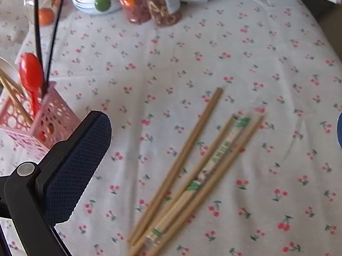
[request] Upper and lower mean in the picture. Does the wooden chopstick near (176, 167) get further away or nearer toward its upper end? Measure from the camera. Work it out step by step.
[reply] Ends: upper (220, 88); lower (130, 244)
Axis, lower to upper (right, down, forward): x=0.50, y=-0.81, z=0.32
Result: Further away.
